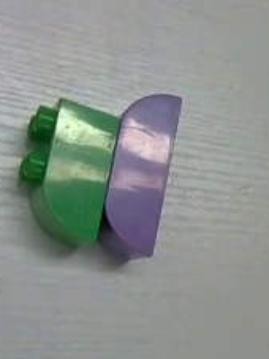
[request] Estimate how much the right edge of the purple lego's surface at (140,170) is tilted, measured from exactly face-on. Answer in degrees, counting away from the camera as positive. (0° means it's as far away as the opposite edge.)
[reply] 14
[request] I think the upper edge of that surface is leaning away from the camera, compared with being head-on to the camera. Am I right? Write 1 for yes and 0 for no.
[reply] 1
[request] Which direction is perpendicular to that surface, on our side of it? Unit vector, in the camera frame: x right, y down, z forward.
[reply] x=0.23, y=-0.15, z=-0.96
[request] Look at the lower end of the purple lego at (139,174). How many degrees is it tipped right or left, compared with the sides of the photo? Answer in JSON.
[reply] {"direction": "left", "degrees": 12}
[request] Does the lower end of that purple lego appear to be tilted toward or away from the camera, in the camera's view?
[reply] toward
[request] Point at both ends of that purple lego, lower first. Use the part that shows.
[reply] (121,257) and (158,90)
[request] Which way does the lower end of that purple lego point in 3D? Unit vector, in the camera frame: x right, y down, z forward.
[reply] x=-0.23, y=0.95, z=-0.20
